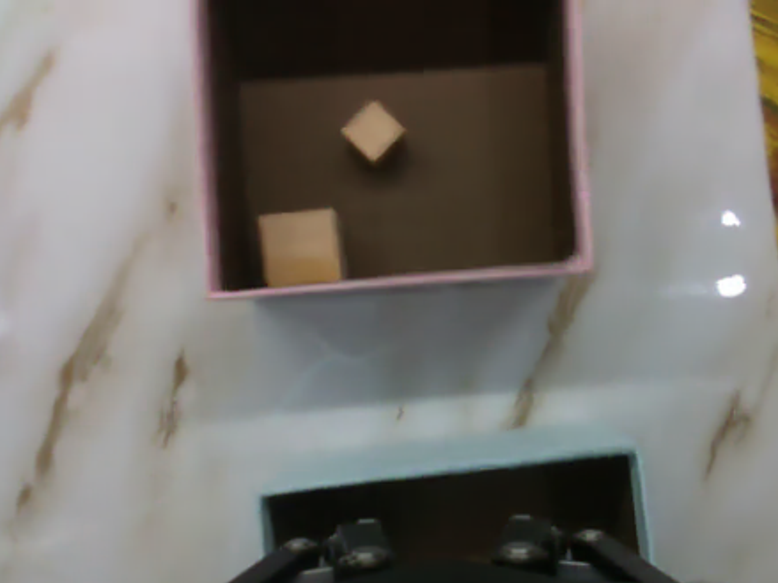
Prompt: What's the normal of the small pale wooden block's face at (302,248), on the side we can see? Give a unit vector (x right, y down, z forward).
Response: [-0.06, 0.04, -1.00]

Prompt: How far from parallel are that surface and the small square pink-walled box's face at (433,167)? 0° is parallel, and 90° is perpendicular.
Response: 3 degrees

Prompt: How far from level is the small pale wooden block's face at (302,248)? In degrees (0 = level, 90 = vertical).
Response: 3 degrees

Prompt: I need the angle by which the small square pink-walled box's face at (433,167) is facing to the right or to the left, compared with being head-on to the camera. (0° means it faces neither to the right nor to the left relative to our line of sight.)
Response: 0 degrees

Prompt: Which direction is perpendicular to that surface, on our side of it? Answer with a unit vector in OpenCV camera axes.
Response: [-0.05, -0.01, -1.00]

